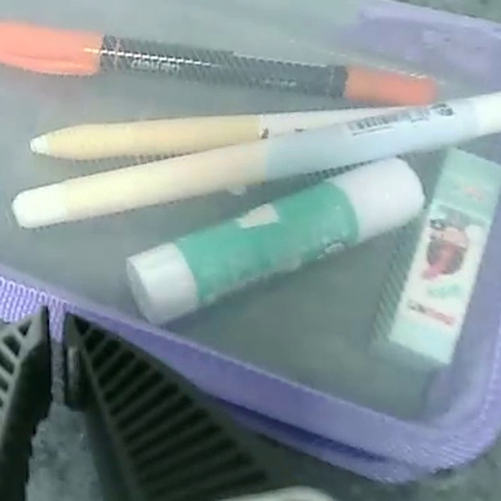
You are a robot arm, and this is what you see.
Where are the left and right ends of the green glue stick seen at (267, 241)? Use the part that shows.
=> (133, 296) and (418, 179)
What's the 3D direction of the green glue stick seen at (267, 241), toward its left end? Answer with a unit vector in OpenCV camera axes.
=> x=-0.87, y=0.37, z=-0.33
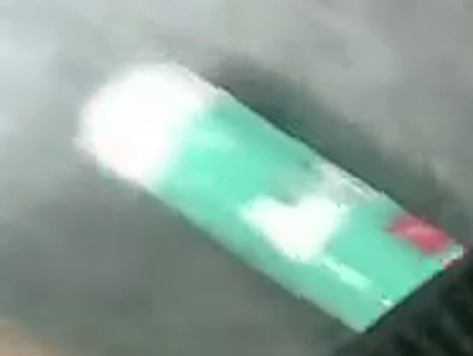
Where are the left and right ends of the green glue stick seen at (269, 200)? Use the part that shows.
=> (98, 89) and (428, 302)
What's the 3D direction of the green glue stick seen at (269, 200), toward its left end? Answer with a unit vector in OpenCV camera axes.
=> x=-0.73, y=-0.52, z=0.44
